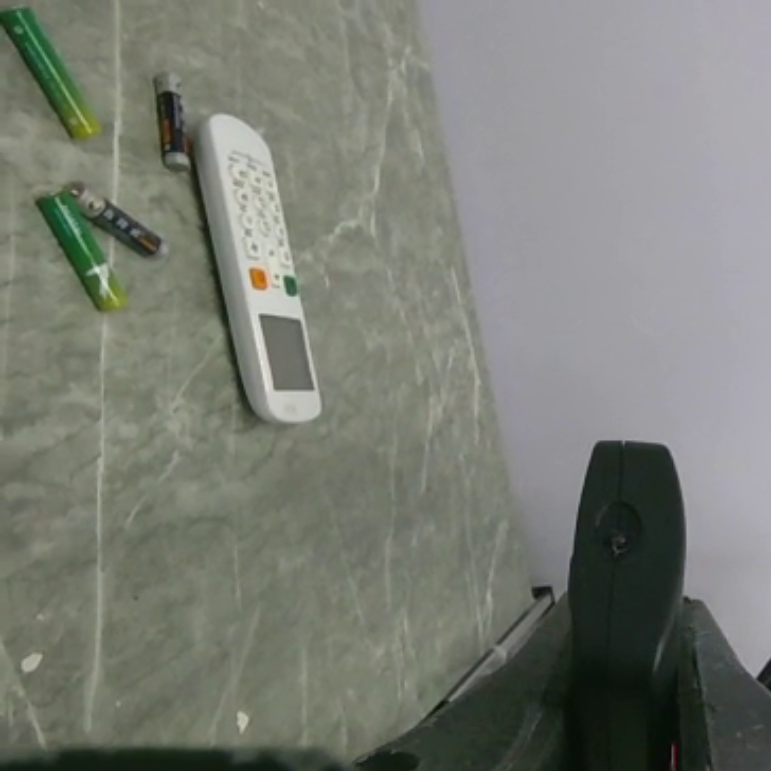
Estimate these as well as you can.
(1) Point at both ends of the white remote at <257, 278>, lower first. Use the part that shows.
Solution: <291, 424> and <220, 115>
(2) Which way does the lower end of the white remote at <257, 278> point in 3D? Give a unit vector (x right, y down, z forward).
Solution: (0.18, 0.98, -0.04)
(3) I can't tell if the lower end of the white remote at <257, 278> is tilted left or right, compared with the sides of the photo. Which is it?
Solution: Right
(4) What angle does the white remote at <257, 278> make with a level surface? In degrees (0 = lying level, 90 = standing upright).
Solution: 0 degrees
